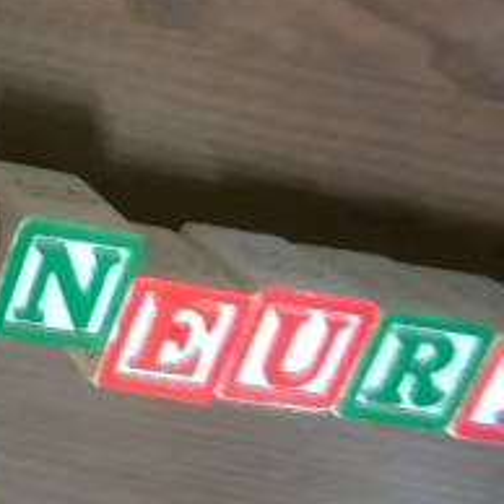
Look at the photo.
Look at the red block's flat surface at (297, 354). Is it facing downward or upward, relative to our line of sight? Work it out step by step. Normal (right, down, forward): [0.55, 0.47, -0.69]
Result: Down.
